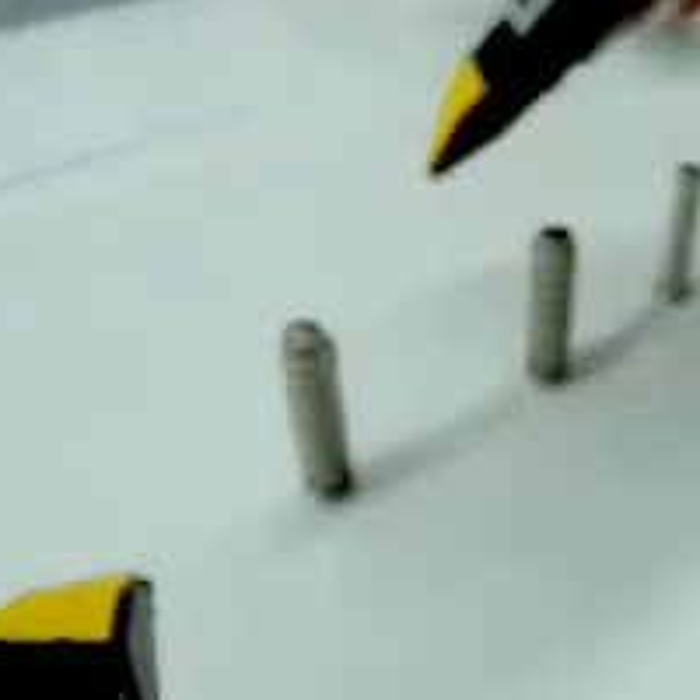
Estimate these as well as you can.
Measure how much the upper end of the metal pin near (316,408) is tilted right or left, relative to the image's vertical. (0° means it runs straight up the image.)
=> Left by 9 degrees
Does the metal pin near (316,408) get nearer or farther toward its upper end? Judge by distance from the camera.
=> Nearer
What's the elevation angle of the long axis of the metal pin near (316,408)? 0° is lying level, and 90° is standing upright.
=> 88 degrees
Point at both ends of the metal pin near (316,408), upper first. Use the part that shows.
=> (304,320) and (330,496)
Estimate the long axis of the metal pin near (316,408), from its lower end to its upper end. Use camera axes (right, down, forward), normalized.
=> x=-0.07, y=-0.80, z=-0.60
